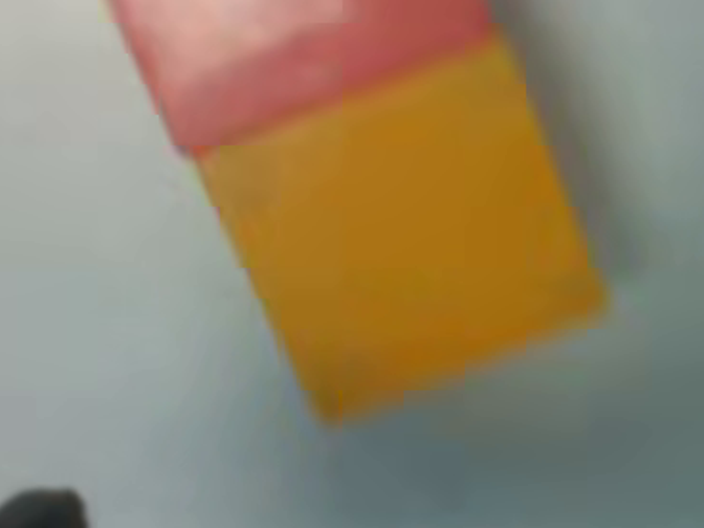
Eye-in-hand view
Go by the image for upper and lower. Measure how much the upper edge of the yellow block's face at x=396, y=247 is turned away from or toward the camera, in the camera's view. 15 degrees toward.
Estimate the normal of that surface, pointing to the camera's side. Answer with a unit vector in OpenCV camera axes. (-0.02, 0.27, -0.96)
